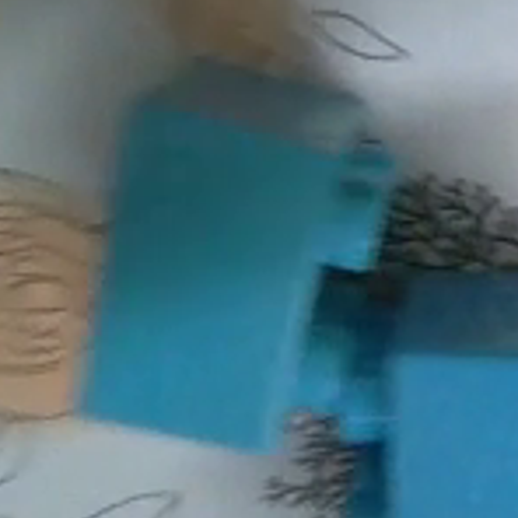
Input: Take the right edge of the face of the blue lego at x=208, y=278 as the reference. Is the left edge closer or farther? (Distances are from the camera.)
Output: Farther.
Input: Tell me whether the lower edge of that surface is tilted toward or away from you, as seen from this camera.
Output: Away from me.
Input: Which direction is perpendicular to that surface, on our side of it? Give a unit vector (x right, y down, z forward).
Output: (-0.17, 0.26, -0.95)
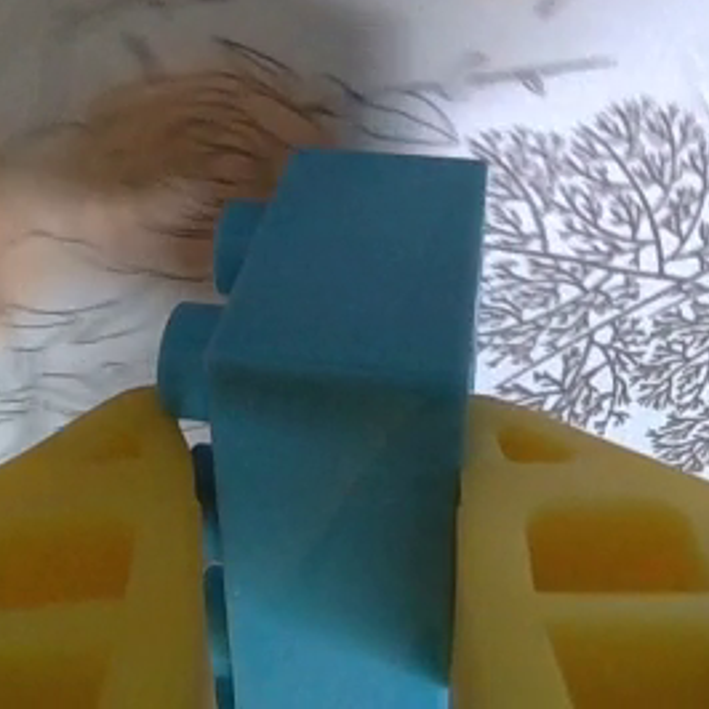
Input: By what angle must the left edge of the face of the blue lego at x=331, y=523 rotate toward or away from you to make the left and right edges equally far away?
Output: Turn it 6 deg toward me.
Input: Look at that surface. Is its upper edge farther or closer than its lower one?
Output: Closer.
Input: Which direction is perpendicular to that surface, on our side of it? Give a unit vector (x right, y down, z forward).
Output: (-0.05, 0.61, -0.79)
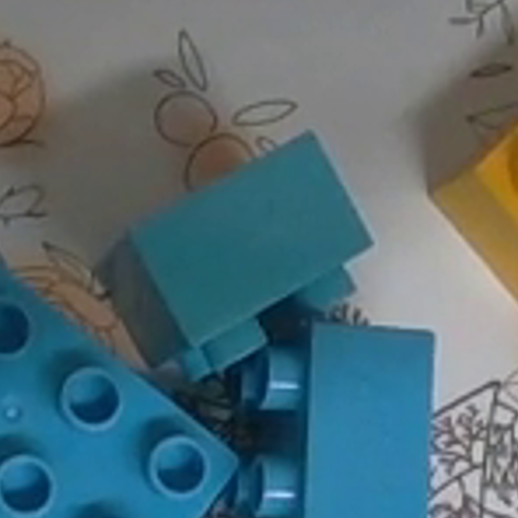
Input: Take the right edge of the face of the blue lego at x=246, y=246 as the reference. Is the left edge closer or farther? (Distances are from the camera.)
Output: Closer.
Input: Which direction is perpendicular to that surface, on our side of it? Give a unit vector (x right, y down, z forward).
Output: (0.25, -0.19, -0.95)
